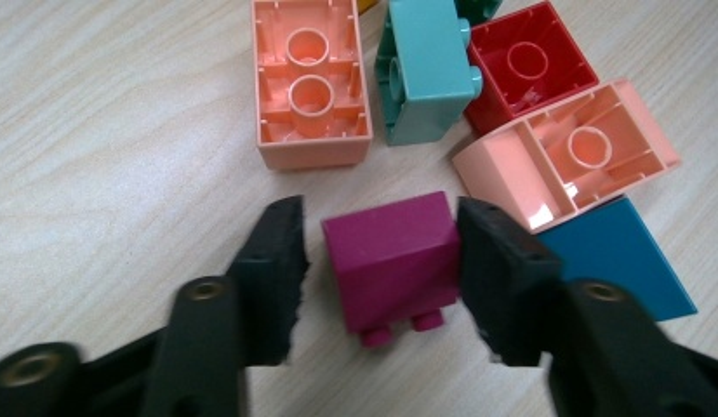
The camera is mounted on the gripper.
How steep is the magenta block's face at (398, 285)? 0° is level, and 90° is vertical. 41 degrees.
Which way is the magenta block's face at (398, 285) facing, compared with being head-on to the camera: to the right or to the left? Right.
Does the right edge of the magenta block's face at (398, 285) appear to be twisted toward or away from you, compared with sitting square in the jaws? Away.
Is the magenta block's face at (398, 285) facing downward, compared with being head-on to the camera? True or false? True.
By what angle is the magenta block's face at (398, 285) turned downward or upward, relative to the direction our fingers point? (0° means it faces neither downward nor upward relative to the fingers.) Down by 11 degrees.
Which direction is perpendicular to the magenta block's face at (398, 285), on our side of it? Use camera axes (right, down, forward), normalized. x=0.21, y=0.46, z=-0.86
